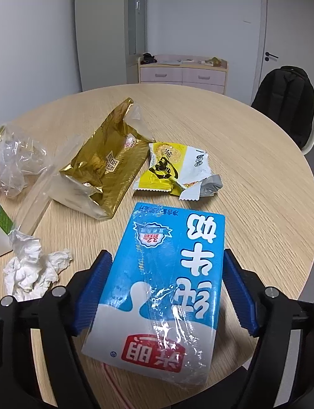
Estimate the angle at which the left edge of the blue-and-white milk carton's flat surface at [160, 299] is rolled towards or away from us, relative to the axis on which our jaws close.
2° away from us
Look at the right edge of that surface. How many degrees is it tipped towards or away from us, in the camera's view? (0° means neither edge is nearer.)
4° towards us
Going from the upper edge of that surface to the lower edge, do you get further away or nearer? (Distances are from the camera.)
nearer
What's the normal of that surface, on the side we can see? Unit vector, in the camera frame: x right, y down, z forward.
x=-0.07, y=-0.68, z=-0.73
